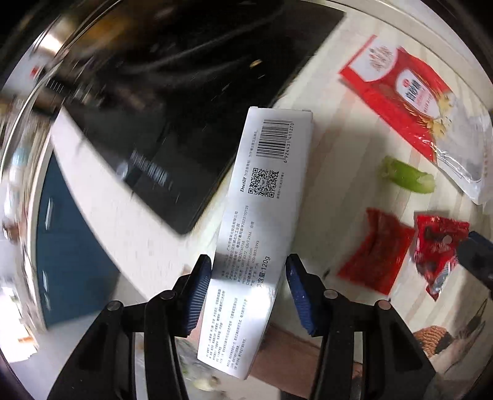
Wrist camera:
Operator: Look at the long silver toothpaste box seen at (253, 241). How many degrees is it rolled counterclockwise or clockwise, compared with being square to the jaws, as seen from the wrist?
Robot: 13° clockwise
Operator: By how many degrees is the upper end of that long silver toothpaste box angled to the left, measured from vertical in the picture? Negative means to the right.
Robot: -13
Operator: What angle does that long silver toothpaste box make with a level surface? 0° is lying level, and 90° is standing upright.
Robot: 0°
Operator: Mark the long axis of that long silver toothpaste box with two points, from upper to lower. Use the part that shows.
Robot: (282, 105) and (219, 374)
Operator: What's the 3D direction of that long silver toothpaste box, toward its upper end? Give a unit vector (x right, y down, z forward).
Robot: x=0.22, y=-0.97, z=0.05
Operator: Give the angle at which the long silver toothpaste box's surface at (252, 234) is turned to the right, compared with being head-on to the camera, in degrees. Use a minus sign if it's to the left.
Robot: -16
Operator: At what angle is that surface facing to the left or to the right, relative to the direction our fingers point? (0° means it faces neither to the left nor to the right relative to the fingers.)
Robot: 19° to the left
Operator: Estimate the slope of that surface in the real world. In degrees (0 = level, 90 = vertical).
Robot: 5°
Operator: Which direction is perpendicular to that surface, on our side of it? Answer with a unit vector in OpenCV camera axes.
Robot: x=-0.30, y=-0.12, z=-0.94
